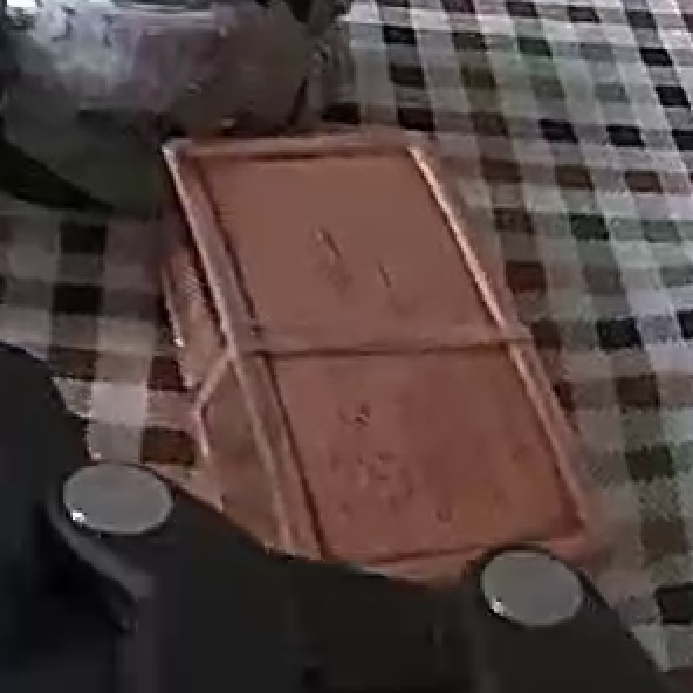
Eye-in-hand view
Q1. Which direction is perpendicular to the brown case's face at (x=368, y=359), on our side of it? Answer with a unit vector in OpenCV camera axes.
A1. (0.30, -0.66, -0.68)

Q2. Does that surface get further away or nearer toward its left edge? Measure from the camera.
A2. Nearer

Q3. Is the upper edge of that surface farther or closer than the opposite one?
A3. Farther

